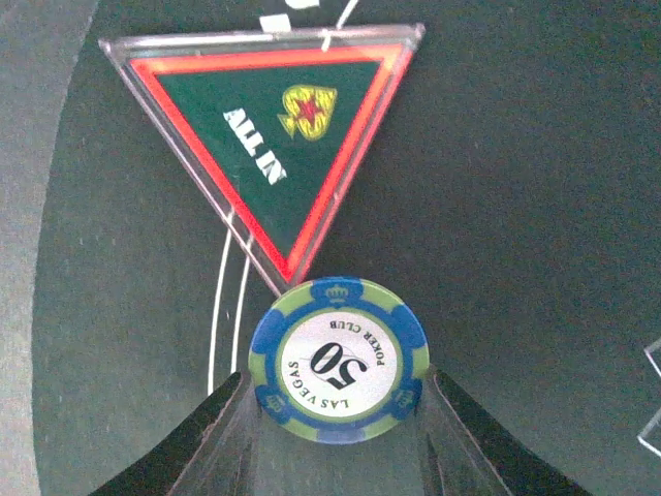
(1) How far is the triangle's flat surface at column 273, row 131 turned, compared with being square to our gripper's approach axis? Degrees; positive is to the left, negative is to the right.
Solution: -3
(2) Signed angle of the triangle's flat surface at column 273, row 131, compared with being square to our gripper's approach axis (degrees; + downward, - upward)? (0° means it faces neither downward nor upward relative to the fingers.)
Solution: -18
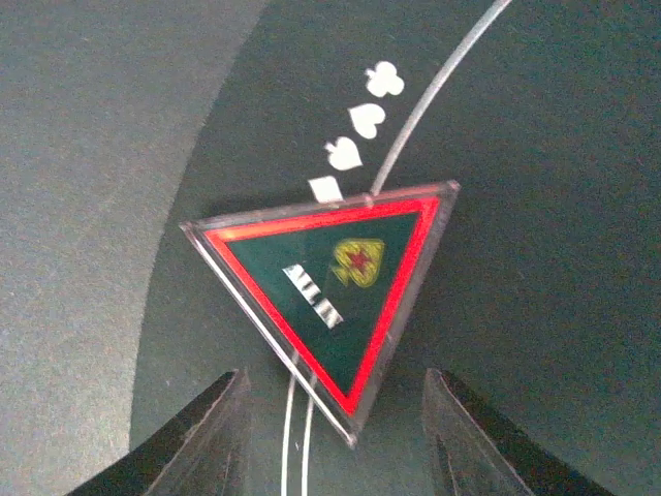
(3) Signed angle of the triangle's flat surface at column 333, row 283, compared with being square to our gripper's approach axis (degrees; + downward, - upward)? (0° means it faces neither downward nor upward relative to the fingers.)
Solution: -24
